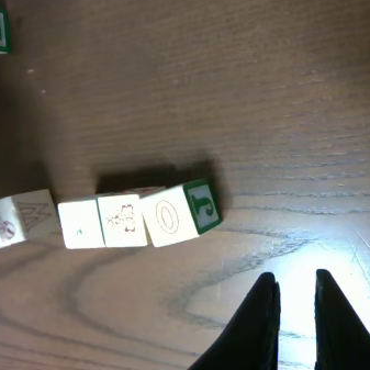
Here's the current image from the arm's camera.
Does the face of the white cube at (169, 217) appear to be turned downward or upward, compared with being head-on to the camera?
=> down
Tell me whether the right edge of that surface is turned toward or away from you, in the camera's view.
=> toward
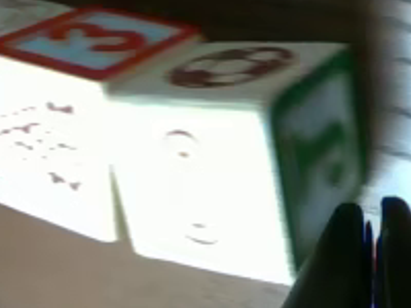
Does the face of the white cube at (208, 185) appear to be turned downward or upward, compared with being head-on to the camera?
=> down
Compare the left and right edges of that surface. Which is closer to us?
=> right
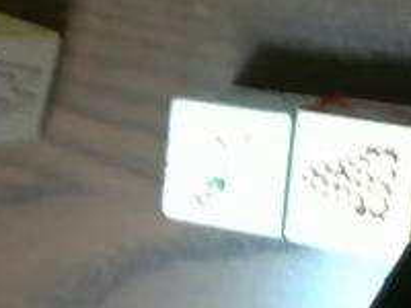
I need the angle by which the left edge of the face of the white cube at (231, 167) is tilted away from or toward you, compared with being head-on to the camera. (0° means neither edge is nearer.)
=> away by 25°
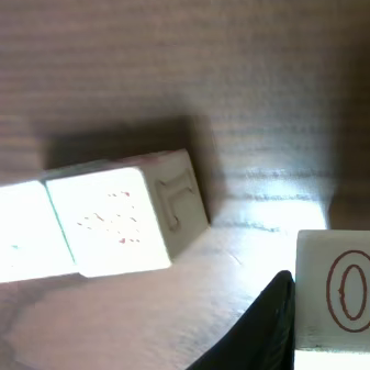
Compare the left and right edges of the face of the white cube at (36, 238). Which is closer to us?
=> right
